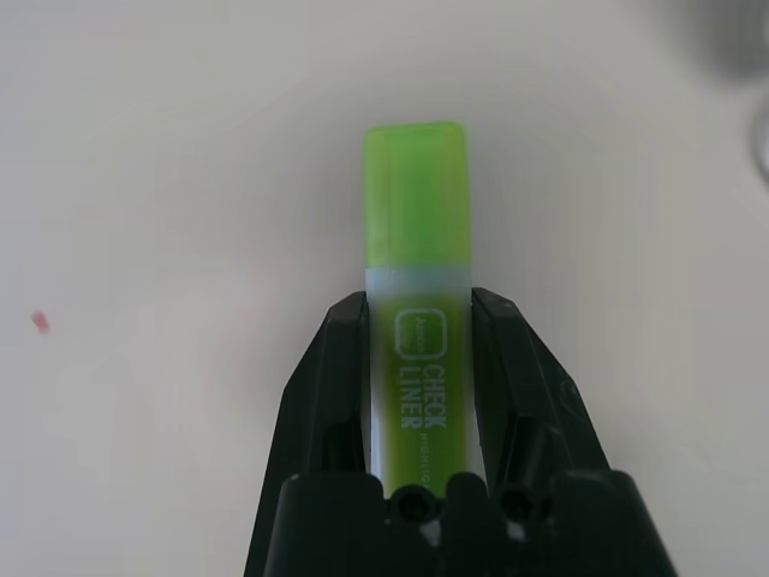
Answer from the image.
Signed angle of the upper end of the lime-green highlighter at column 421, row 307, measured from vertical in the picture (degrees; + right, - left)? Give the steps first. Ends: upper column 413, row 124; lower column 430, row 495
Result: -3
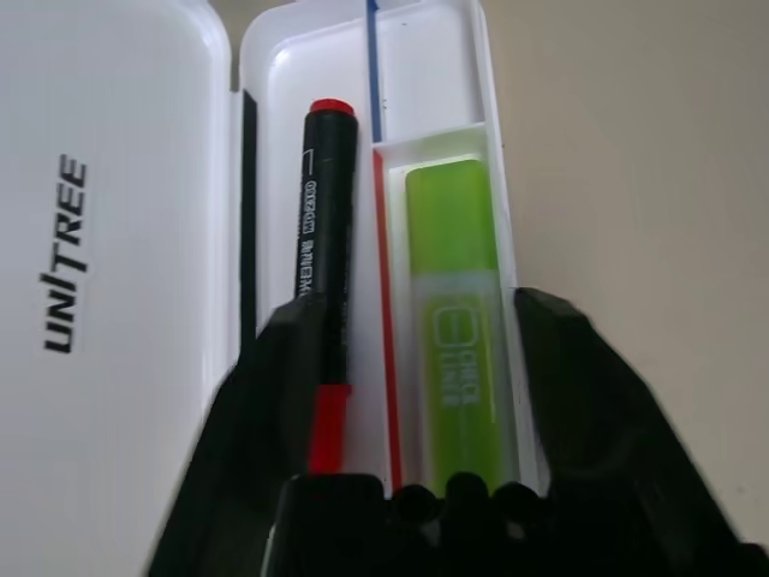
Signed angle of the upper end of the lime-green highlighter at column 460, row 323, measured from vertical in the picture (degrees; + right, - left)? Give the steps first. Ends: upper column 447, row 162; lower column 472, row 493
Result: -4
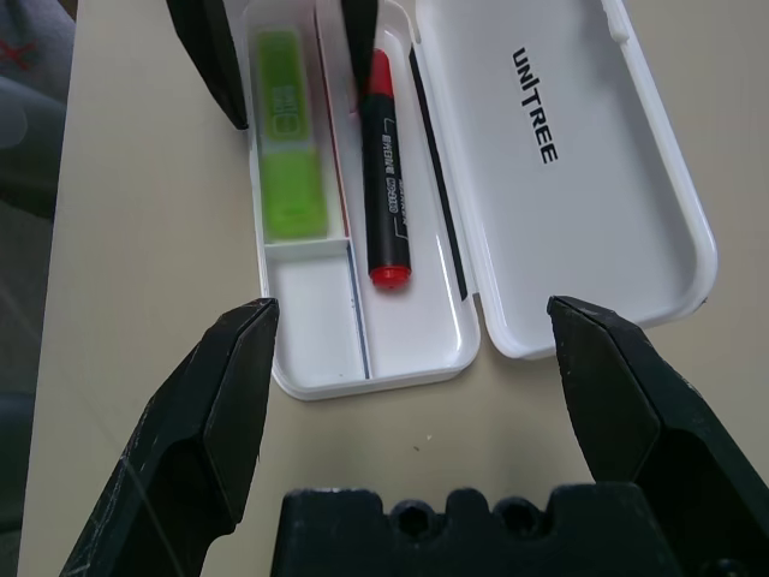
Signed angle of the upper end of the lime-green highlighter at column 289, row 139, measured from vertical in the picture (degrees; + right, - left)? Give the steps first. Ends: upper column 278, row 28; lower column 299, row 238
Result: -6
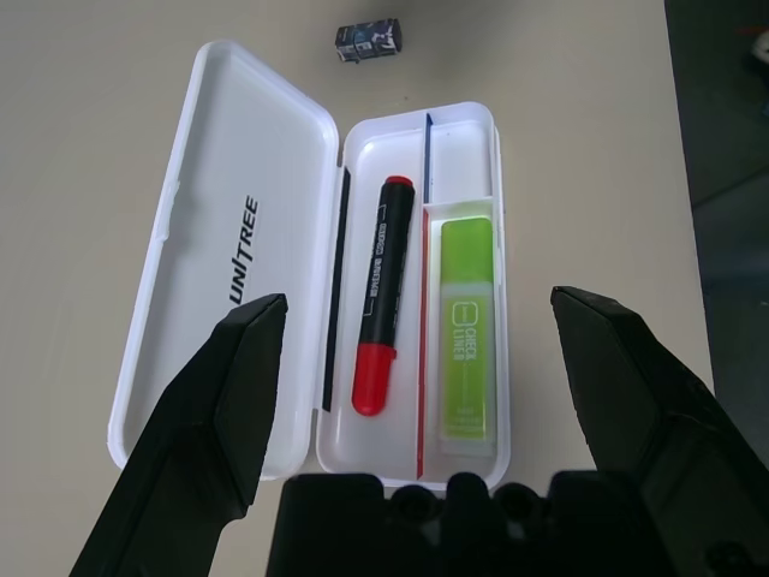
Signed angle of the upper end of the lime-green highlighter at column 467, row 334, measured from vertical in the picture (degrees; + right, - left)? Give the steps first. Ends: upper column 467, row 218; lower column 466, row 455
Result: 0
